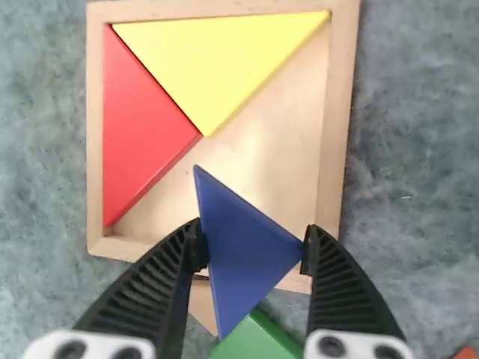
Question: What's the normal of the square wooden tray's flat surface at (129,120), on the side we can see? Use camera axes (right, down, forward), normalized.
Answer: [-0.28, 0.18, -0.94]

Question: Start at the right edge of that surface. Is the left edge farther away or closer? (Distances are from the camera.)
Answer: Farther away.

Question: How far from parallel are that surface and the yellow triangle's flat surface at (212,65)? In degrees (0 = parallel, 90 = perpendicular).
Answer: 5°.

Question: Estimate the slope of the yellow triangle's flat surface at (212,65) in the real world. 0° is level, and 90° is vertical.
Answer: 2°.

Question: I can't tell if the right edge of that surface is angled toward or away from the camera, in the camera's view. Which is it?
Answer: Toward the camera.

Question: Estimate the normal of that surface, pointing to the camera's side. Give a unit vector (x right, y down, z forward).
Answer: [-0.33, 0.10, -0.94]

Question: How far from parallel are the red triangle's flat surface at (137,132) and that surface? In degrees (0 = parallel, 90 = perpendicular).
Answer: 2°.

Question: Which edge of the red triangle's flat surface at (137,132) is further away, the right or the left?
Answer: The left edge.

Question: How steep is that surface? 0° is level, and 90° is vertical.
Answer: 0°.

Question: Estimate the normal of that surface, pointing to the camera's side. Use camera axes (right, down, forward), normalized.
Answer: [-0.34, 0.13, -0.93]

